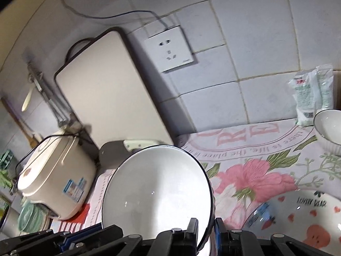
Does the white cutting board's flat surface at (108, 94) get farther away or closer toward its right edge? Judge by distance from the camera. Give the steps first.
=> Normal (right, down, forward): [-0.29, 0.52, -0.81]
Result: closer
